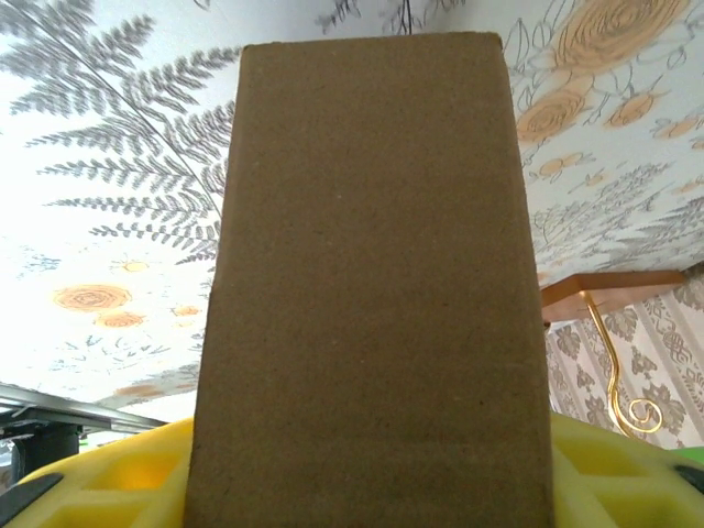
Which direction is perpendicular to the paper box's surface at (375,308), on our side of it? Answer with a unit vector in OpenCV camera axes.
(-0.08, -0.26, -0.96)
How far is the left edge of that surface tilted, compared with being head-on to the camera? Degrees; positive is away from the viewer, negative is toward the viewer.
1
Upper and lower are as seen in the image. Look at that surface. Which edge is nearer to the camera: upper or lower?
the lower edge
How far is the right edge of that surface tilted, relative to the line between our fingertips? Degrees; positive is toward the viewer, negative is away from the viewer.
3
